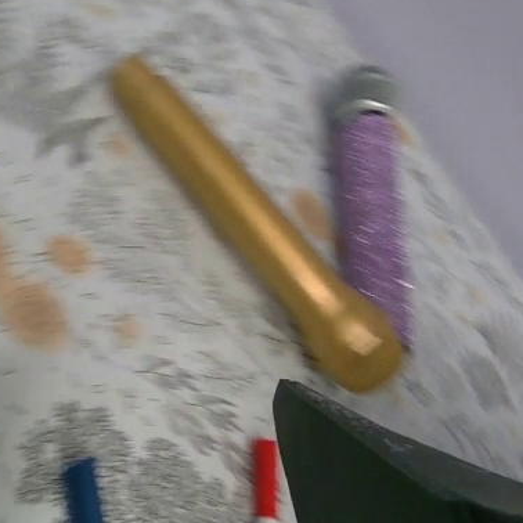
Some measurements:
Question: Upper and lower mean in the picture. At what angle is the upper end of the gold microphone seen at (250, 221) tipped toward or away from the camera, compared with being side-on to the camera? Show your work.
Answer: Ends: upper (114, 67); lower (388, 379)
Axis, lower to upper (right, down, forward): [-0.64, -0.75, -0.14]
Result: toward by 5 deg

